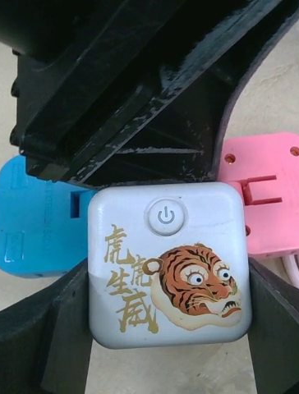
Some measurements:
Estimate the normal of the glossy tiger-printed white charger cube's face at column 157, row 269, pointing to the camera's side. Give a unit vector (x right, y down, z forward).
(-0.03, -0.21, -0.98)
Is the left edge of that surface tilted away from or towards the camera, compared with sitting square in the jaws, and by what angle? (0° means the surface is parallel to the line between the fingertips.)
2 deg towards
